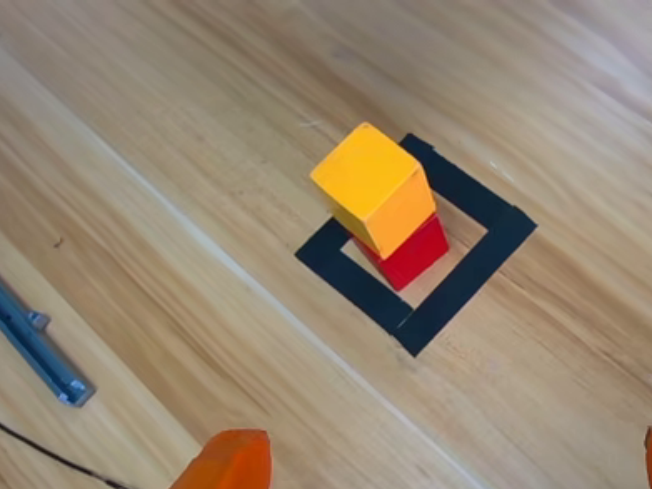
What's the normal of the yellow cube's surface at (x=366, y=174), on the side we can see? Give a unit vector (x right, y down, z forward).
[-0.32, -0.45, -0.83]
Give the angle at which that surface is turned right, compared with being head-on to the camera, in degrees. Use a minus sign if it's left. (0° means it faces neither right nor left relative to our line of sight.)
-18
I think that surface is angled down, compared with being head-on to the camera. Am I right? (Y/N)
N
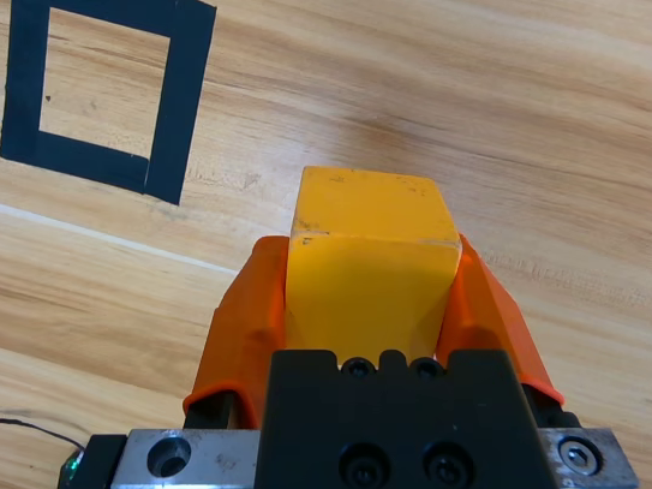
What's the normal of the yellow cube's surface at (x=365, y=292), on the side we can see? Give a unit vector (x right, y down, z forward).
[-0.02, 0.47, -0.88]
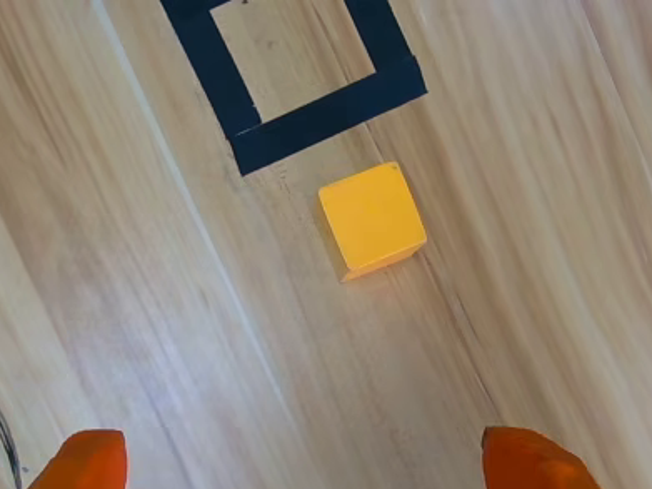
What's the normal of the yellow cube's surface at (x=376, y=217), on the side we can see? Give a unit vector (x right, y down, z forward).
[0.09, -0.18, -0.98]
